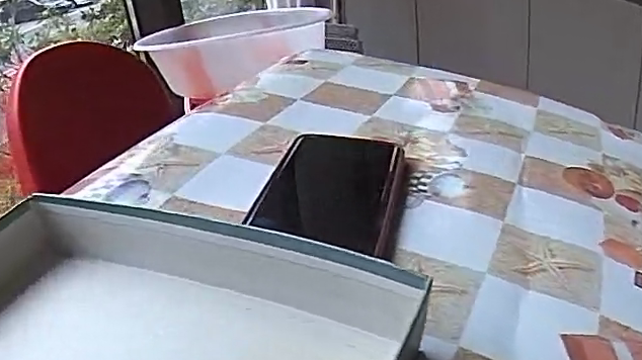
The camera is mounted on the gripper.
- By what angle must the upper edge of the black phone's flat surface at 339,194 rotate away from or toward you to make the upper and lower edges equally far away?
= Turn it toward me by 63 degrees
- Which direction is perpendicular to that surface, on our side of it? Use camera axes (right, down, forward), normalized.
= x=-0.02, y=-0.90, z=-0.44
